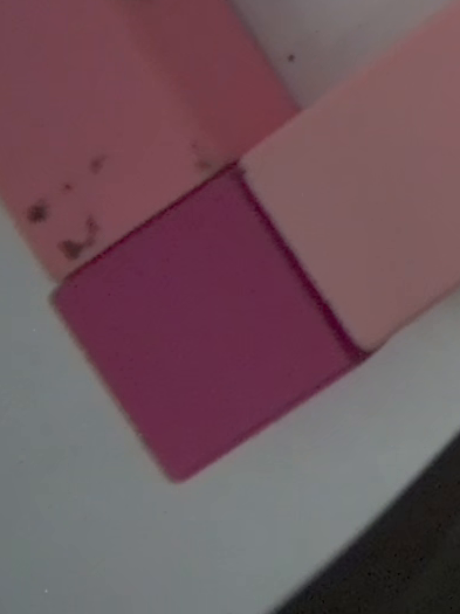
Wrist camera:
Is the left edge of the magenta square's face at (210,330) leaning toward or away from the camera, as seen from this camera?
Away.

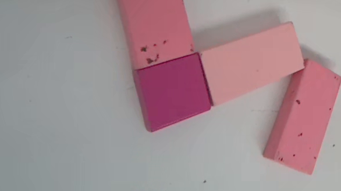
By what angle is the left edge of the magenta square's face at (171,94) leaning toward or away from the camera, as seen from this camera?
14 degrees toward.

